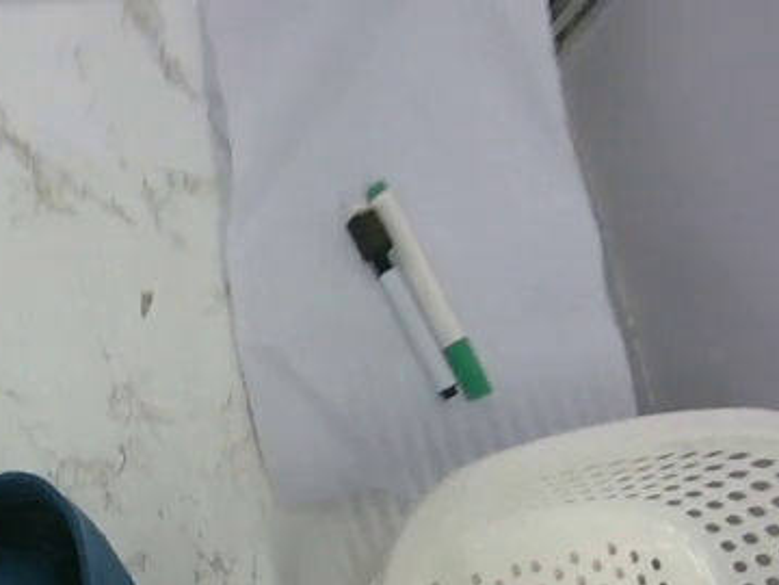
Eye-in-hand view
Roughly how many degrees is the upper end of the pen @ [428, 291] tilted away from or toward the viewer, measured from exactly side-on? away by 12 degrees
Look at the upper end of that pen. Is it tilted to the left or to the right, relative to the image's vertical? left
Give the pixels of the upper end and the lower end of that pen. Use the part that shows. [374, 183] and [480, 398]
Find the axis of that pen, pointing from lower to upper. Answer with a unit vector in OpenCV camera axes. [-0.44, -0.87, 0.22]
